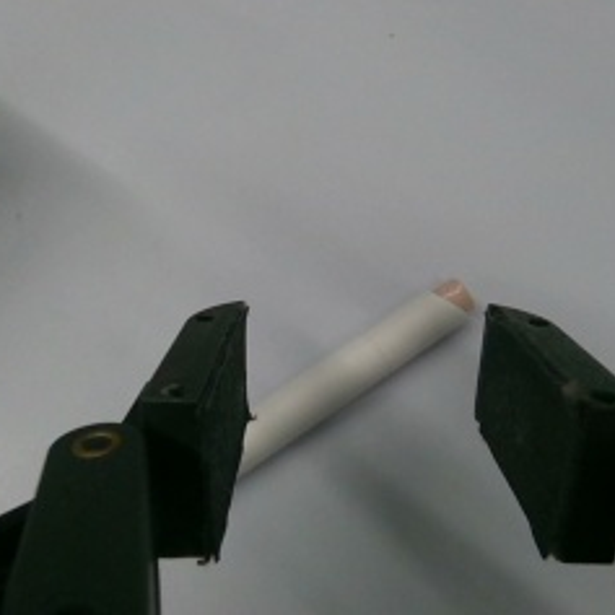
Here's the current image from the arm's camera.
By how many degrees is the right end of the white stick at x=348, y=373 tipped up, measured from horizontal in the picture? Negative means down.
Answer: 35
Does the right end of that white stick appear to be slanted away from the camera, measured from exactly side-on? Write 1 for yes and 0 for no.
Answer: 1
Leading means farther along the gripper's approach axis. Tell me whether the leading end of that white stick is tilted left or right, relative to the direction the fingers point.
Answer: right
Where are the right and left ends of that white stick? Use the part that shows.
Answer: x=467, y=290 and x=229, y=456
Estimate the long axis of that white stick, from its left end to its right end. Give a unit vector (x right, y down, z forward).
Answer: (0.82, -0.55, 0.15)
